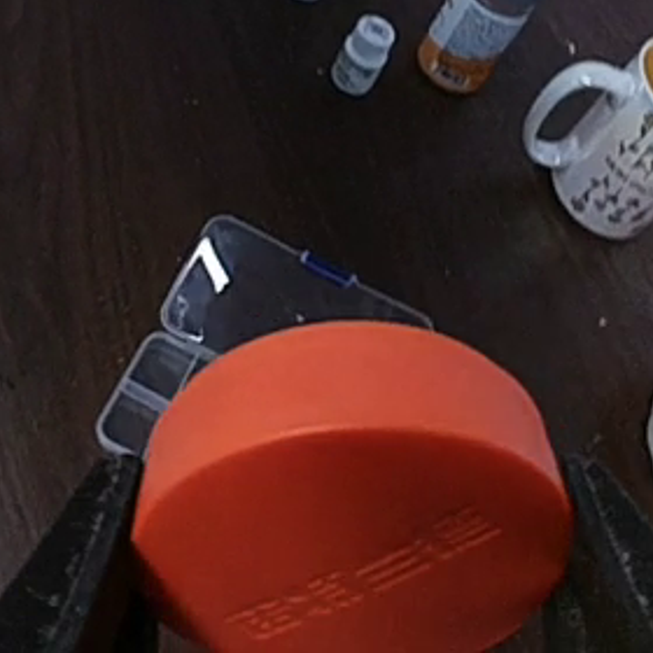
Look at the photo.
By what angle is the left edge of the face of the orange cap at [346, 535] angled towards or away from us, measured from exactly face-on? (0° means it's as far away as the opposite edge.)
towards by 6 deg
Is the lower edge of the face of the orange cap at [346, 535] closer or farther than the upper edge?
farther
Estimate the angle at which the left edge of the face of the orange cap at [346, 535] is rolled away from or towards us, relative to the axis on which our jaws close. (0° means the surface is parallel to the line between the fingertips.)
towards by 4 deg
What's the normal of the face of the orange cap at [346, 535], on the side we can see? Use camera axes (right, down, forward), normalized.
(0.05, 0.56, -0.83)
